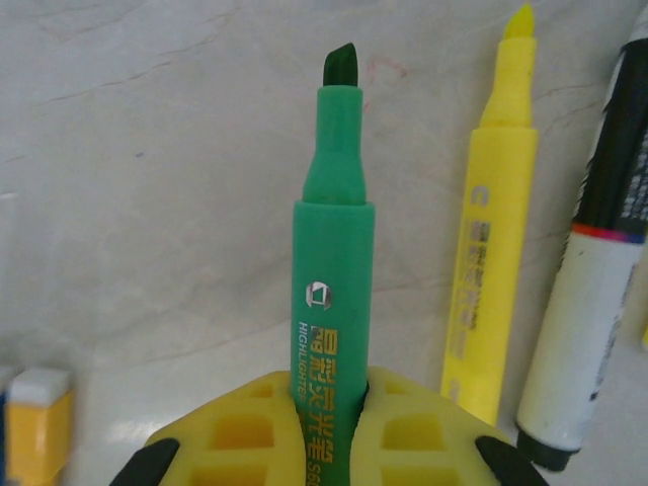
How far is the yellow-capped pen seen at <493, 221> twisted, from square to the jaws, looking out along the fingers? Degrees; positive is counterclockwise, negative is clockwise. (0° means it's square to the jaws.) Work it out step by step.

Ends: upper <523, 5>; lower <465, 417>
Axis, lower to upper (right, down, forward): (0.06, -0.98, -0.19)
Fingers: (-0.01, -0.44, 0.90)
Result: -4

